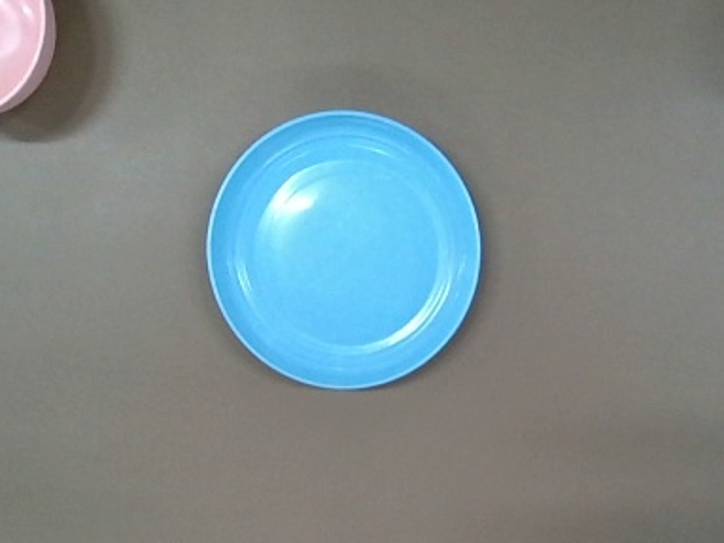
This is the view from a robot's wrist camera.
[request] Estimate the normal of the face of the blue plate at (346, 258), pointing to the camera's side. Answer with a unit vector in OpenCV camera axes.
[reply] [-0.07, 0.01, -1.00]
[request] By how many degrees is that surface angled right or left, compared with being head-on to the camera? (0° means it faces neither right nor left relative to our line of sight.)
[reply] Left by 5°
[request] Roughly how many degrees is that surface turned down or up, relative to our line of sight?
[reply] Up by 1°
